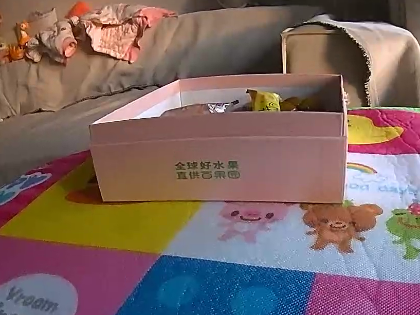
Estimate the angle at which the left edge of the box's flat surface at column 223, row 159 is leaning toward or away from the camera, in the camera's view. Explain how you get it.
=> Normal (right, down, forward): (-0.29, 0.32, -0.90)
Result: away from the camera by 16°
